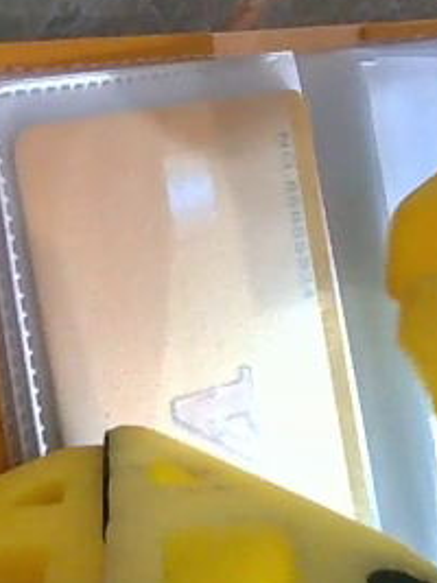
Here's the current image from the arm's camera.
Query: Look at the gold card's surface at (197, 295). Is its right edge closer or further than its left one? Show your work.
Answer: Normal (right, down, forward): [0.73, 0.00, -0.68]
Result: Further.
